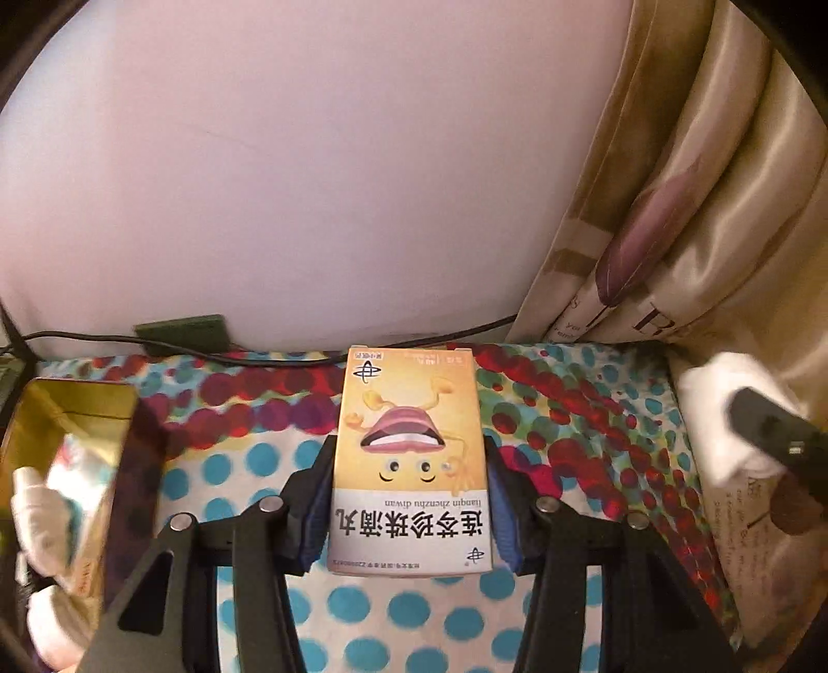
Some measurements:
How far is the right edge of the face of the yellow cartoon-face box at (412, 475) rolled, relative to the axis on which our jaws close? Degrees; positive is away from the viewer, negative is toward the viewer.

4

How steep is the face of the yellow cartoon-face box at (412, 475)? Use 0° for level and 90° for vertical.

8°.

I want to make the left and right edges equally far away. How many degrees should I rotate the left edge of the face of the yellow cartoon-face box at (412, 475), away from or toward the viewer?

Turn it 6° away from the viewer.

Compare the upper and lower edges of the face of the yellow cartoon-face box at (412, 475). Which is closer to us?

Lower.

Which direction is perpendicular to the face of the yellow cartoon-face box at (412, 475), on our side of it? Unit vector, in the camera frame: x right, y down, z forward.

[0.10, -0.63, -0.77]

